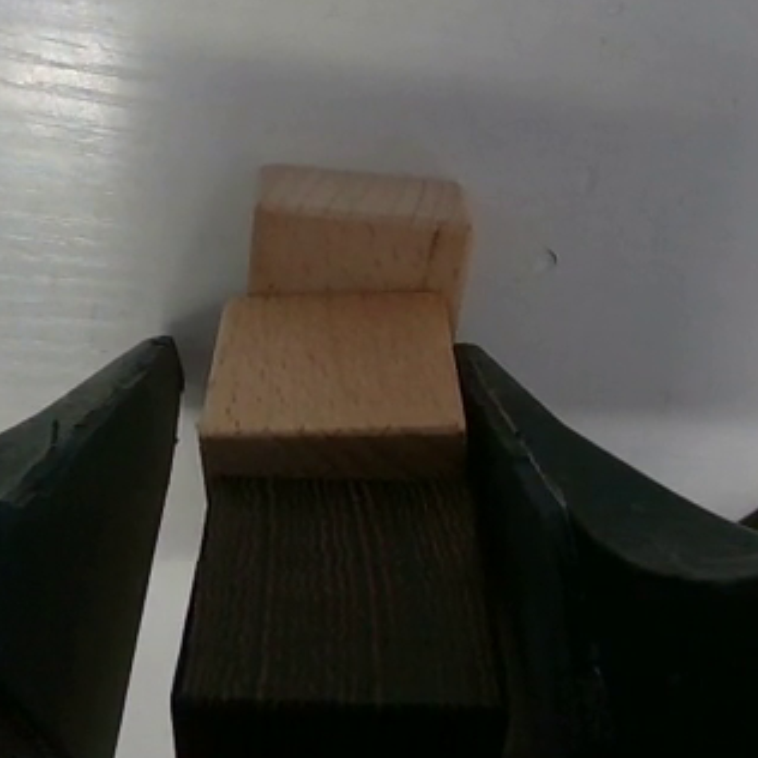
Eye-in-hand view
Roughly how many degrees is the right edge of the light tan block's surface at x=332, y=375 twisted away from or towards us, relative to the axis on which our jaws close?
1° towards
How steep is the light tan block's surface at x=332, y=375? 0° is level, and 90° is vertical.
89°
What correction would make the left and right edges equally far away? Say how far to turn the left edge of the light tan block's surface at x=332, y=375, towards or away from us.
turn it 3° towards us
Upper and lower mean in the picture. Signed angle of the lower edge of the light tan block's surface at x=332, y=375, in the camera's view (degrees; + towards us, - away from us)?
53
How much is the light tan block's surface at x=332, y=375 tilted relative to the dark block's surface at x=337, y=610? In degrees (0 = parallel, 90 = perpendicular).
2°
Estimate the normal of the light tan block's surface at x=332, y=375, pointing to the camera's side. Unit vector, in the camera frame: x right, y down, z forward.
[-0.01, -0.80, -0.60]
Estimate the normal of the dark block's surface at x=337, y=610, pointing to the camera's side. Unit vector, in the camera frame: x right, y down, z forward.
[-0.01, -0.82, -0.58]
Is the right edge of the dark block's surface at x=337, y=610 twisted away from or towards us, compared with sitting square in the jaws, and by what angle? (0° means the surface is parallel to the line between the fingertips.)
1° towards
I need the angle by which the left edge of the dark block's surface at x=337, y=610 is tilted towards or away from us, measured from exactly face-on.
2° away
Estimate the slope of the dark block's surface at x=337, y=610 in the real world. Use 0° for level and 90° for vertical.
89°
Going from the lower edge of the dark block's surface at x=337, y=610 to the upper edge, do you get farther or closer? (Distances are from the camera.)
farther
